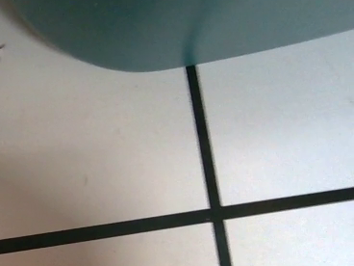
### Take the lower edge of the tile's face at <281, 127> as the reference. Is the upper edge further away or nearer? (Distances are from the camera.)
further away

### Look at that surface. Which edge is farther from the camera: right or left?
the right edge

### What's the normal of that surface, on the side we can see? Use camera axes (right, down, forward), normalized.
(0.38, -0.24, -0.89)

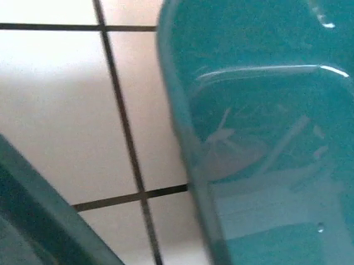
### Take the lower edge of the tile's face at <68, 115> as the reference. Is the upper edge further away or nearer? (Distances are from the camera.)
further away

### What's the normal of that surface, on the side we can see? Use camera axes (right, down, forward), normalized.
(0.13, -0.43, -0.89)

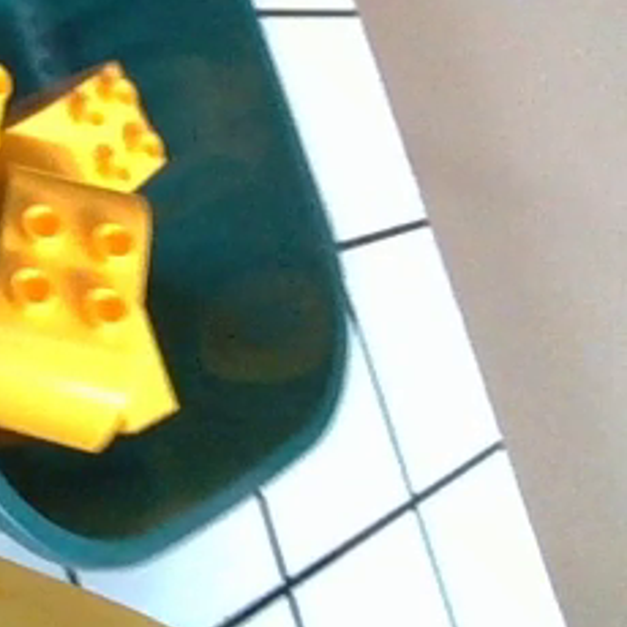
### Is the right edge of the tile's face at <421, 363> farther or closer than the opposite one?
farther

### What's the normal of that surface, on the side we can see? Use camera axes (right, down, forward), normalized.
(0.87, -0.20, -0.46)

